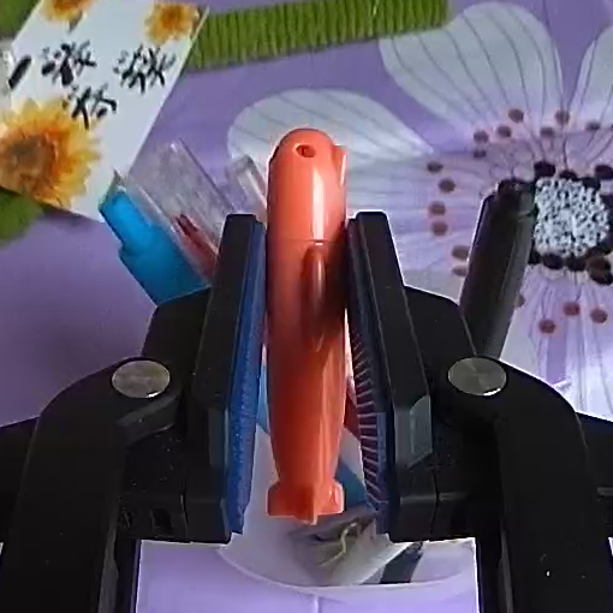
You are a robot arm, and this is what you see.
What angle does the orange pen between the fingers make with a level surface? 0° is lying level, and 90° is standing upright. 35°
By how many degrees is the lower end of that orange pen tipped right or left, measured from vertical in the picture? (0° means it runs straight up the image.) right by 1°
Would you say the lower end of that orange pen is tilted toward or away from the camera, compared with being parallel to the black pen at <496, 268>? toward
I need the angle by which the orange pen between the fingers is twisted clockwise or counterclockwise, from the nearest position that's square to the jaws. counterclockwise by 1°
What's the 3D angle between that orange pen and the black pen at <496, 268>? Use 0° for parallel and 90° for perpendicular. 21°
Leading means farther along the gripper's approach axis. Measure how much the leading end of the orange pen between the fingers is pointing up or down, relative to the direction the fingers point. up by 66°
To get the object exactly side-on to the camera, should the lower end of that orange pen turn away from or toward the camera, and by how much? turn it toward the camera by 14°
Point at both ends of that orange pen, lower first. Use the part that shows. <310, 524> and <305, 130>
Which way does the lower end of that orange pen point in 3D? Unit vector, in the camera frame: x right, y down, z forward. [0.01, 0.98, 0.19]
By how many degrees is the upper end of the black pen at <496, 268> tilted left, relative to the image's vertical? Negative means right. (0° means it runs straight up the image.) -9
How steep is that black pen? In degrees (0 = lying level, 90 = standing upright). 55°
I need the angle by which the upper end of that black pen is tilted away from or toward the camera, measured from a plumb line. away by 35°
